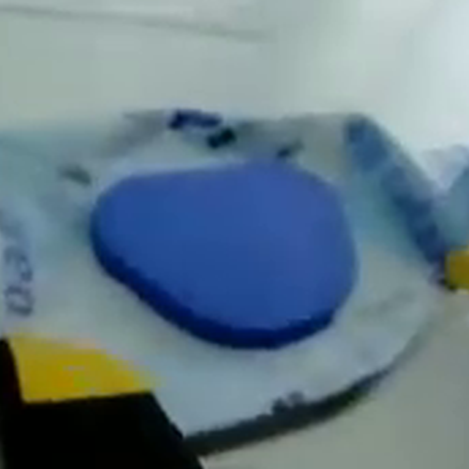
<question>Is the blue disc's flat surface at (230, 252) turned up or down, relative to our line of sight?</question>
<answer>Up</answer>
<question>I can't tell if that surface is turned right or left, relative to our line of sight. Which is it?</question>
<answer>Right</answer>
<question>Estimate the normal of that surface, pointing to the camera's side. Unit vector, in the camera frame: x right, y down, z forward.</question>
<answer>[0.41, -0.68, -0.62]</answer>
